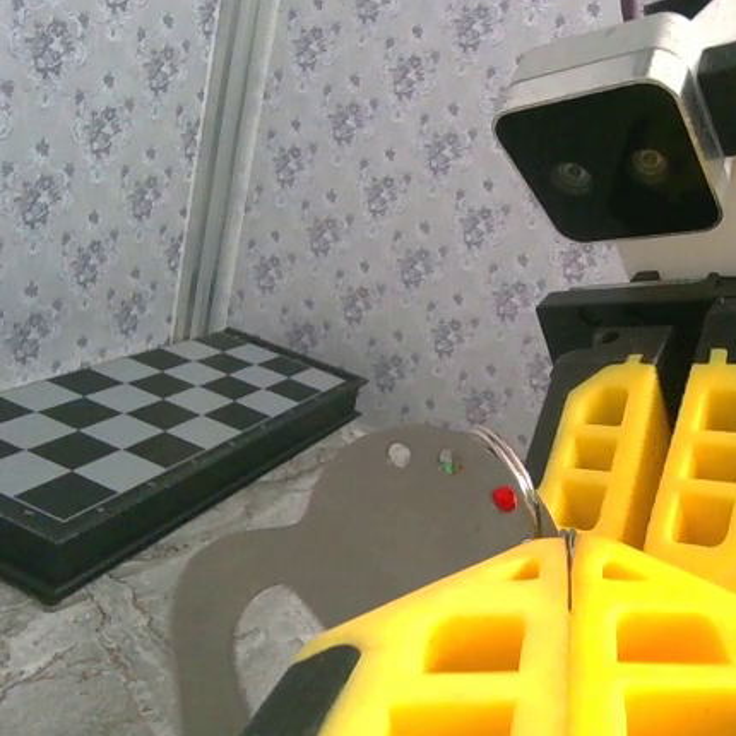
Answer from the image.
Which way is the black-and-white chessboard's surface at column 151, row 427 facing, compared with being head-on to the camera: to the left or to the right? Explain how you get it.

Normal (right, down, forward): x=0.19, y=-0.91, z=-0.38
Result: Right.

